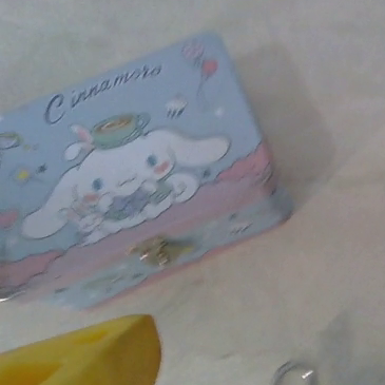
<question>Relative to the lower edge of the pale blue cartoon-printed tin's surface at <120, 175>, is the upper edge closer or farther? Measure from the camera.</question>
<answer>farther</answer>
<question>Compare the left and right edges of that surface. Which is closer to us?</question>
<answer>the right edge</answer>
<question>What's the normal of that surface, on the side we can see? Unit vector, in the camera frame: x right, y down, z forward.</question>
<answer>x=-0.38, y=-0.37, z=-0.85</answer>
